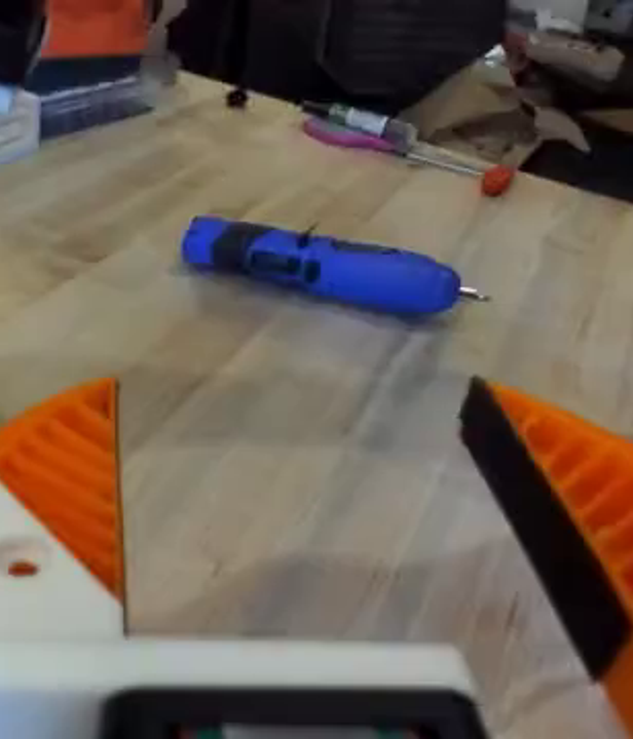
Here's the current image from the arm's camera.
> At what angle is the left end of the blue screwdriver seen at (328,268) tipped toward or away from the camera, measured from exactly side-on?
1° toward
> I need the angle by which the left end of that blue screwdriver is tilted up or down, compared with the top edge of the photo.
12° up
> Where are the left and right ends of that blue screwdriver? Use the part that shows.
(184,237) and (487,302)
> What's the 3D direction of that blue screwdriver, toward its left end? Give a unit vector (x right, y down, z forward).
(-0.97, -0.25, -0.03)
